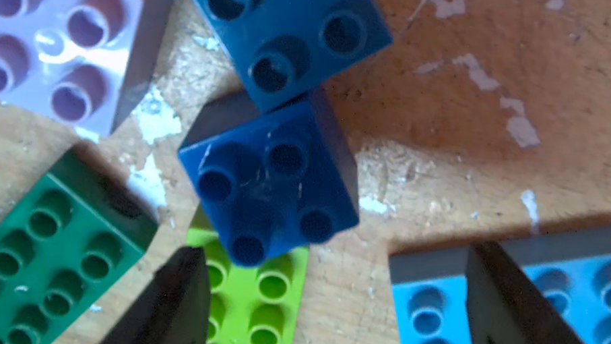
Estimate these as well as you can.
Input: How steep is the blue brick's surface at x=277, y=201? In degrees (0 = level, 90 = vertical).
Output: 10°.
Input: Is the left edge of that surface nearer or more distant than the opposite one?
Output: More distant.
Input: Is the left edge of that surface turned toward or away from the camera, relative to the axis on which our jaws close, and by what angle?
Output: Away from the camera by 8°.
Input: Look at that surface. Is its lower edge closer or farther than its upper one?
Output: Farther.
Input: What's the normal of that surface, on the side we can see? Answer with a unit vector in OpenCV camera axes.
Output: x=-0.20, y=0.45, z=-0.87
